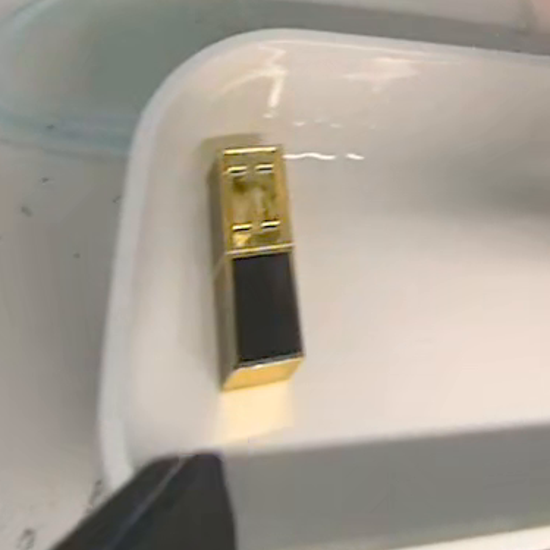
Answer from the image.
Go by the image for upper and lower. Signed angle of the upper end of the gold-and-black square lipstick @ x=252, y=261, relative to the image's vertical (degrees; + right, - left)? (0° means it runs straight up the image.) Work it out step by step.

Ends: upper x=242, y=145; lower x=262, y=384
Result: -5

